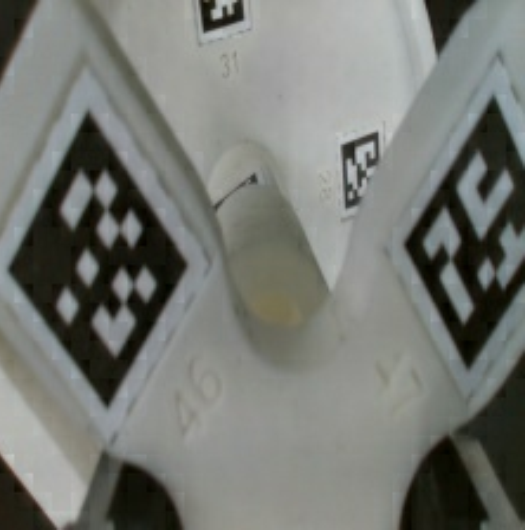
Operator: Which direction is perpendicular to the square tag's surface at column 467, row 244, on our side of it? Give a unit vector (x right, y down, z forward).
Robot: [0.05, 0.36, -0.93]
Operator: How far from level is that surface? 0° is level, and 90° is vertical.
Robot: 6 degrees
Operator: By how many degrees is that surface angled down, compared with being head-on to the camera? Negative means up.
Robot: 22
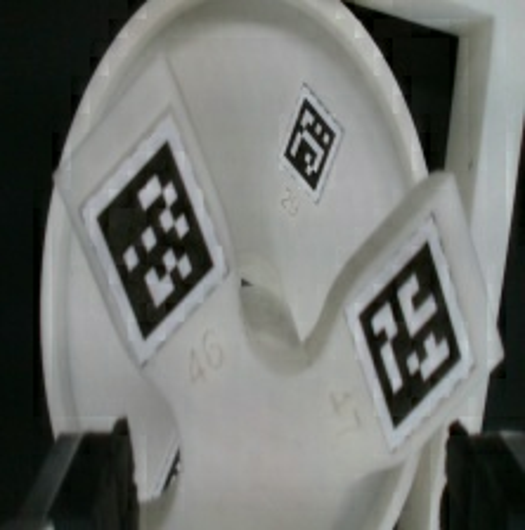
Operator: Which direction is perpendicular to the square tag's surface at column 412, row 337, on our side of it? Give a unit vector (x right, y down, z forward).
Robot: [0.06, 0.17, -0.98]
